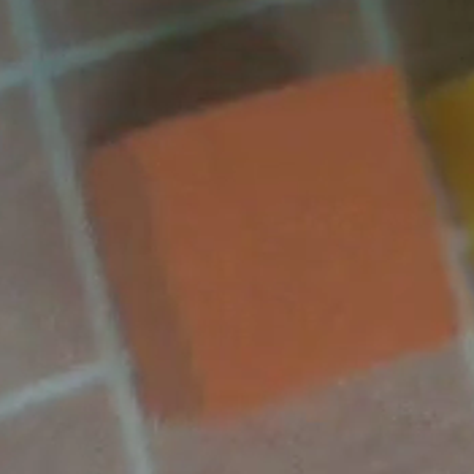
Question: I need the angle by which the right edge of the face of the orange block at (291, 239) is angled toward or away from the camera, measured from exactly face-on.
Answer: 16 degrees away

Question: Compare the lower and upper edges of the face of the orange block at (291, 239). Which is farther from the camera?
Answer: upper

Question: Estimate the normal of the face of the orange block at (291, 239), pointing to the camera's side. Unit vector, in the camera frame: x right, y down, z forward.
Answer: x=0.25, y=-0.21, z=-0.95

